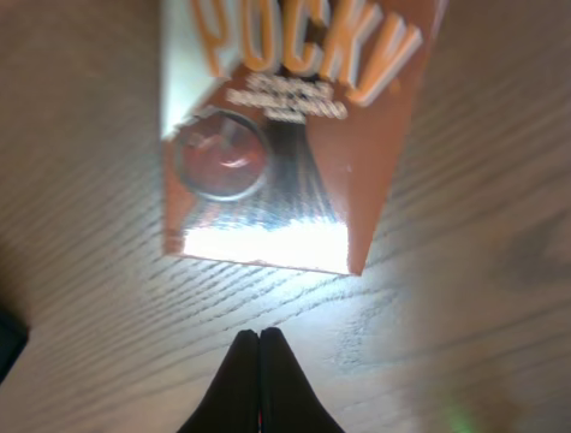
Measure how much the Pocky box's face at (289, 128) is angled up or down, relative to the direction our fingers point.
6° down
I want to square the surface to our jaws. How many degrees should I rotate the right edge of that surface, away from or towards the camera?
turn it 1° away from the camera
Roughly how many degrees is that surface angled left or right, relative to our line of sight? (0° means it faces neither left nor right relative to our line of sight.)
3° right
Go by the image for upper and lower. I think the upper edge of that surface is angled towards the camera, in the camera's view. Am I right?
yes
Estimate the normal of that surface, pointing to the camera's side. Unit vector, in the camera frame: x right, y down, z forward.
x=0.04, y=0.51, z=-0.86
